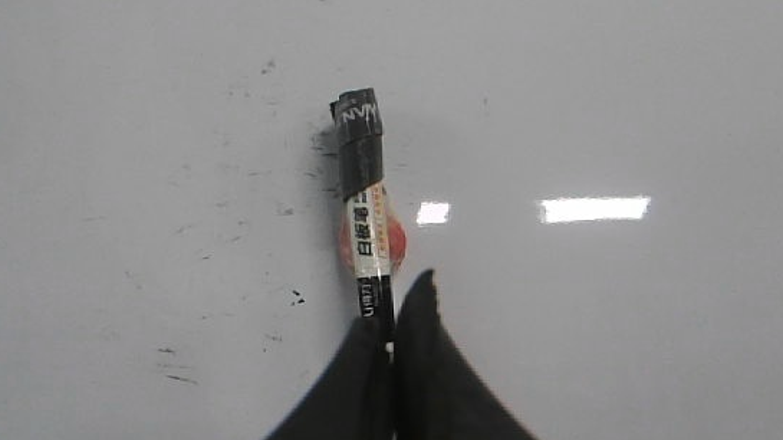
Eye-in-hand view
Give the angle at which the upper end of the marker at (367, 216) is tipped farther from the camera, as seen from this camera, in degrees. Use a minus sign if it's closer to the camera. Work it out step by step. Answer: Ends: upper (354, 90); lower (380, 342)
Axis, lower to upper (right, down, forward): (-0.11, -0.99, 0.07)
Result: 5
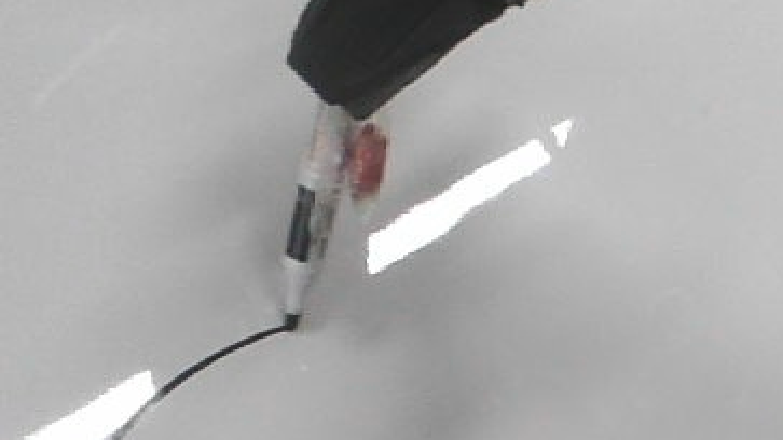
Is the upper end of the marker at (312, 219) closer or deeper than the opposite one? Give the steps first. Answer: Ends: upper (337, 107); lower (288, 328)
Axis, lower to upper (right, down, forward): (0.25, -0.89, -0.38)
Result: Closer.
